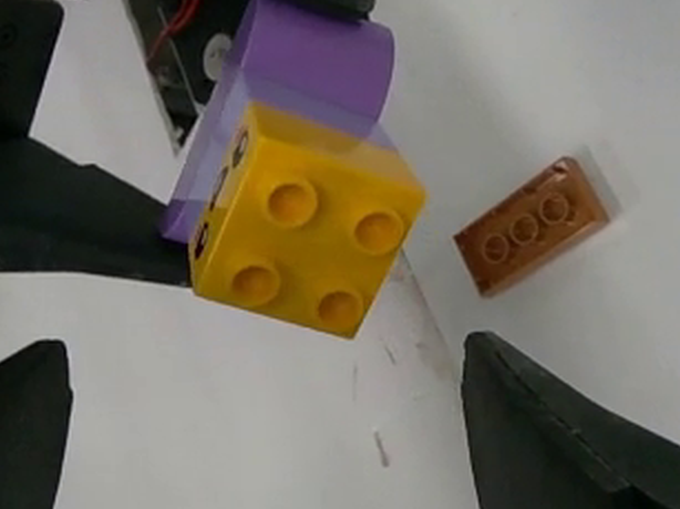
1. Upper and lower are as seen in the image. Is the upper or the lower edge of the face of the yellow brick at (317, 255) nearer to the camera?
Upper.
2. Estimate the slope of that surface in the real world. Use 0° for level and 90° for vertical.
57°.
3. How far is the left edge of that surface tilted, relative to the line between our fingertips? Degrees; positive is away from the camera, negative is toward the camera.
-5
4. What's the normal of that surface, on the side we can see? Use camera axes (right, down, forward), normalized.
[0.13, 0.45, -0.88]
